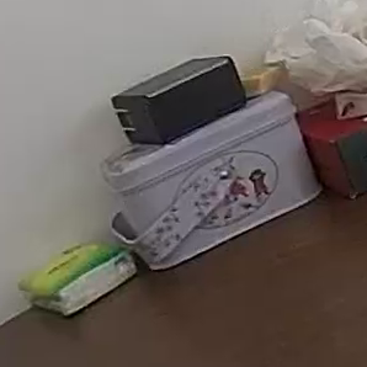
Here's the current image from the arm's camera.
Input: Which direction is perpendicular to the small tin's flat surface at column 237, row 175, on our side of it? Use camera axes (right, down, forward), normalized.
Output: (0.24, 0.07, -0.97)
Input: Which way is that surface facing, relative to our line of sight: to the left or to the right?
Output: Right
